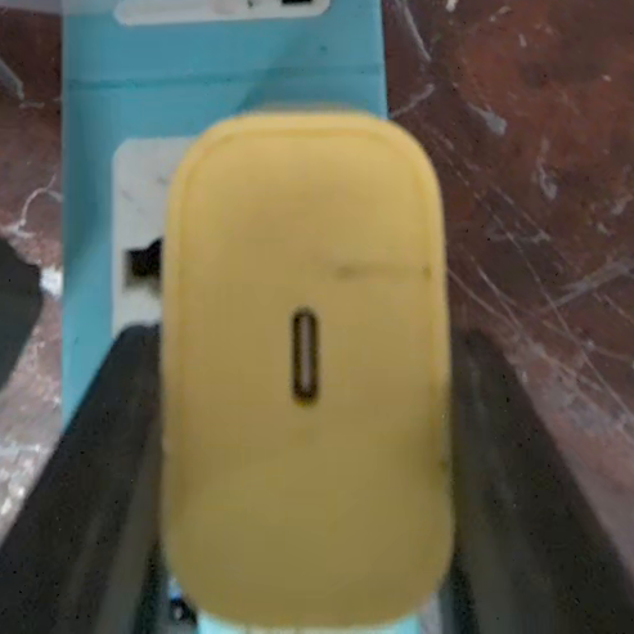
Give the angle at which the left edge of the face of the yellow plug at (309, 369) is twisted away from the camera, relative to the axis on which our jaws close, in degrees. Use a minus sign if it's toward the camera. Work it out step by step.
Normal (right, down, forward): [-0.02, 0.24, -0.97]
Line between the fingertips: [1.00, 0.00, 0.02]
Result: 2
